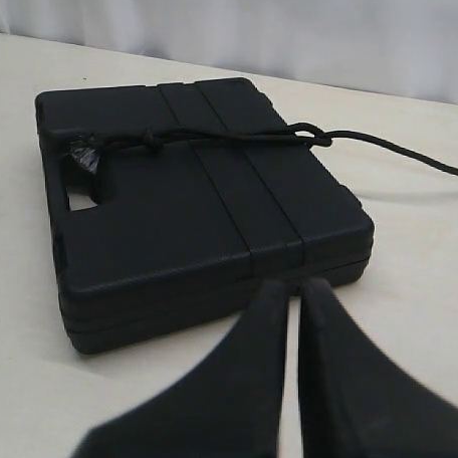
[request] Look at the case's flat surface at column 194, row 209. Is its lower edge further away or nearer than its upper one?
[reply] nearer
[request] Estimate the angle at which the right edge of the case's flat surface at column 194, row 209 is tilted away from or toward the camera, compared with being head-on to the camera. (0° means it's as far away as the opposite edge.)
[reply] 0°
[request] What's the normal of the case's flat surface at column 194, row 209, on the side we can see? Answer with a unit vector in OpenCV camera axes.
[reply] (0.04, -0.76, -0.64)
